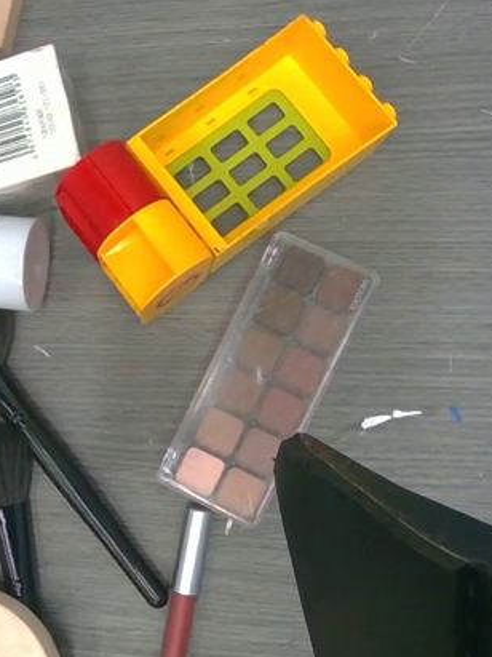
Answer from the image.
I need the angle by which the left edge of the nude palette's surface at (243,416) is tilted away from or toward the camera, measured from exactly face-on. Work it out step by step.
Normal (right, down, forward): [-0.01, -0.09, -1.00]
Result: Away by 1 degree.

